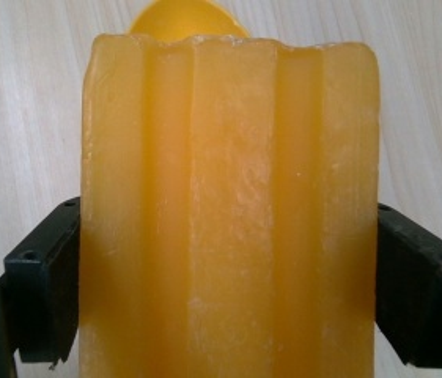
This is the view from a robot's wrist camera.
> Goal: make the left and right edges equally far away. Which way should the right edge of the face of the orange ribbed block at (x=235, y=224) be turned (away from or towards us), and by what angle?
Turn it 7 deg towards us
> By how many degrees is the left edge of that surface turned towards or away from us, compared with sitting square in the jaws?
1 deg away from us
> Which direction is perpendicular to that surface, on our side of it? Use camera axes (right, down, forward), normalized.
x=0.09, y=0.01, z=-1.00
